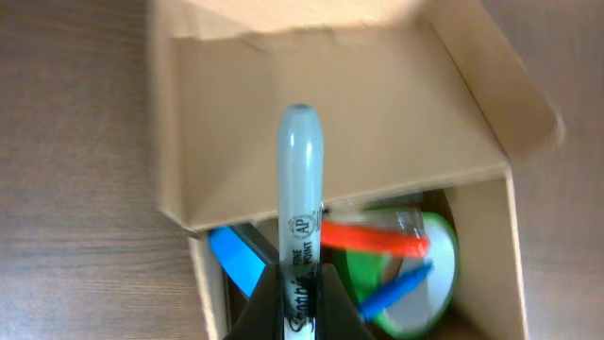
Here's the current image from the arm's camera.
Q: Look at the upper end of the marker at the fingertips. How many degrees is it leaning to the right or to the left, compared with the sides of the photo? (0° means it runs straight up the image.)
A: 0 deg
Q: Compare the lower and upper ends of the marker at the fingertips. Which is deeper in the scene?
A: Lower
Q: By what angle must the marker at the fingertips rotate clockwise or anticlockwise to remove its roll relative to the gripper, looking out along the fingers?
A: 0 deg
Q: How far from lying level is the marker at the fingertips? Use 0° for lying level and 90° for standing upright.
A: 17 deg
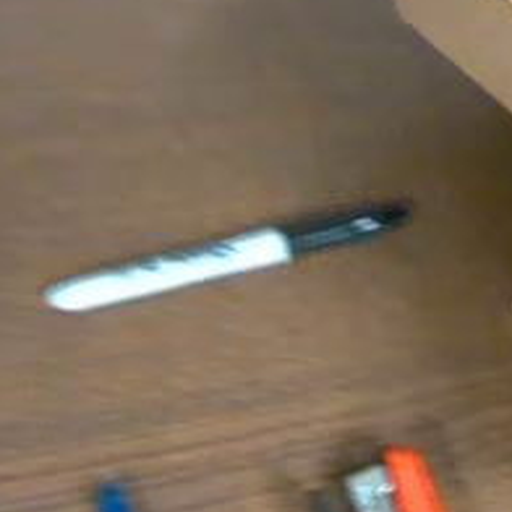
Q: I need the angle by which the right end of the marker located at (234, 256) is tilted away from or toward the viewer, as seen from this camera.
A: 0 deg
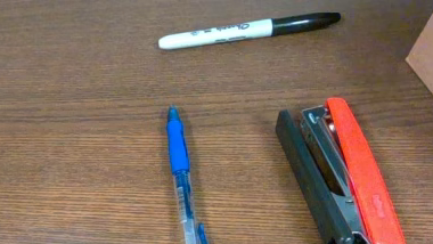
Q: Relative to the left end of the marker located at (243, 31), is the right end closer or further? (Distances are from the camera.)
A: Further
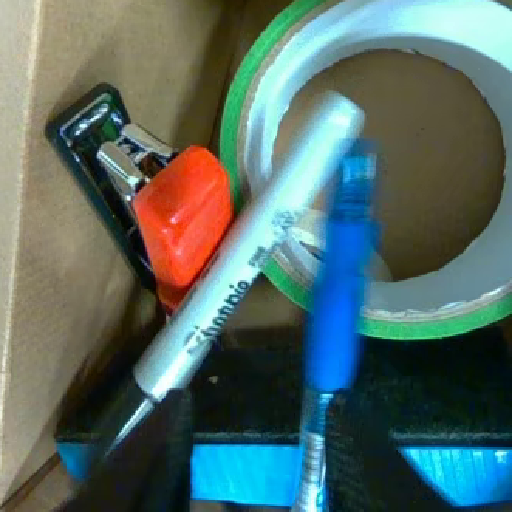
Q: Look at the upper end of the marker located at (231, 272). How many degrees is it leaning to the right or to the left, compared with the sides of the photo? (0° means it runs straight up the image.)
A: 35 deg right
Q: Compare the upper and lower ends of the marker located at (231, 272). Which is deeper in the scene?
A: Lower
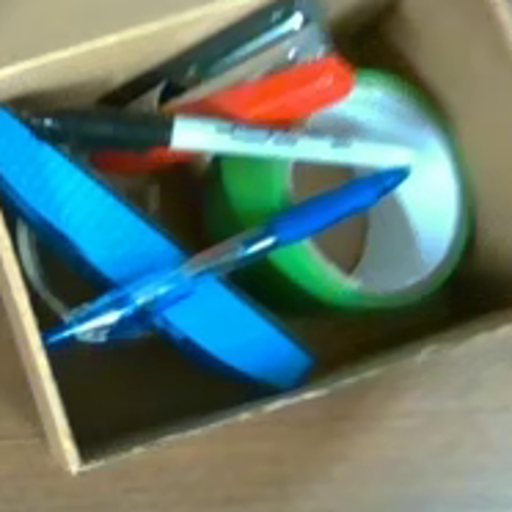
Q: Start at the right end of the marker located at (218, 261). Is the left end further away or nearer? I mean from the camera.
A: Nearer
